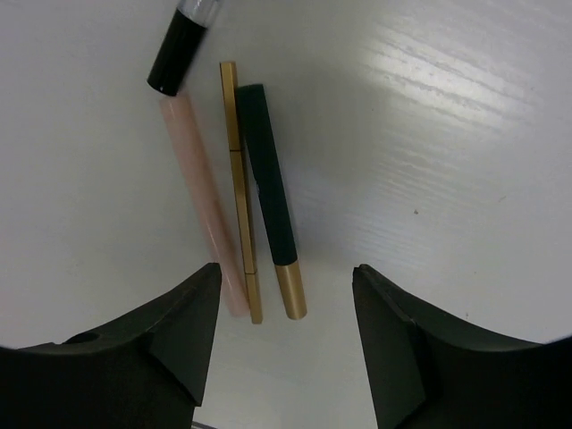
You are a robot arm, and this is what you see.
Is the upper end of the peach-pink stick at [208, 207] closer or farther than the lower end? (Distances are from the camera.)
closer

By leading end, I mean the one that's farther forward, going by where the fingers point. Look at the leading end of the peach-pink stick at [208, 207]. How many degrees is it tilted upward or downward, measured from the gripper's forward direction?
66 degrees upward

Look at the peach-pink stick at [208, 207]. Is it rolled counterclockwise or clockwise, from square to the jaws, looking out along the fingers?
counterclockwise

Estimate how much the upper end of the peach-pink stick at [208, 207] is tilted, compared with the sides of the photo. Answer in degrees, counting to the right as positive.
-18

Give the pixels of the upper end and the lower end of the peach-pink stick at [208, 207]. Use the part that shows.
[172, 93] and [243, 315]

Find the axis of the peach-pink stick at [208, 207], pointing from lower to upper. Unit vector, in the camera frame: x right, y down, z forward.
x=-0.20, y=-0.89, z=-0.40

